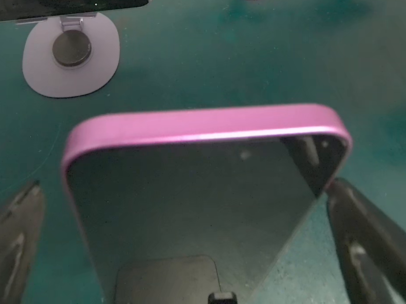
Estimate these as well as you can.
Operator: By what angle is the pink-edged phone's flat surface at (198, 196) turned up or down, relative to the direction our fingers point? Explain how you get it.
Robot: Normal (right, down, forward): [0.14, 0.85, -0.51]
Fingers: [-0.06, -0.74, 0.67]
Result: 11 degrees down
